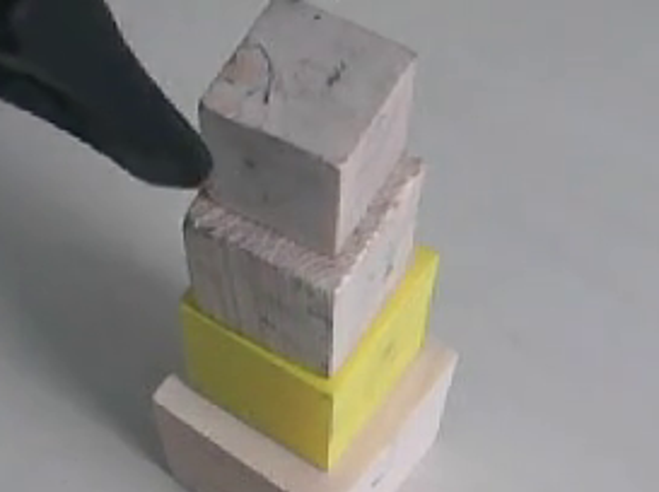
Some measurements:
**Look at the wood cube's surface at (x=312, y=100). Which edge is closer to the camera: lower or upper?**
Lower.

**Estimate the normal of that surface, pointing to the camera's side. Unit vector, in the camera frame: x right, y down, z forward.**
[-0.01, -0.54, -0.84]

